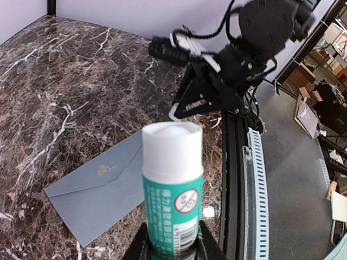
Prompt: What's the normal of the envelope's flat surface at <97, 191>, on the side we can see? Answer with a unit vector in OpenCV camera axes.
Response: (0.33, -0.55, -0.77)

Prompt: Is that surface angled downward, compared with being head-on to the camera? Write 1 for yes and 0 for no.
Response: 0

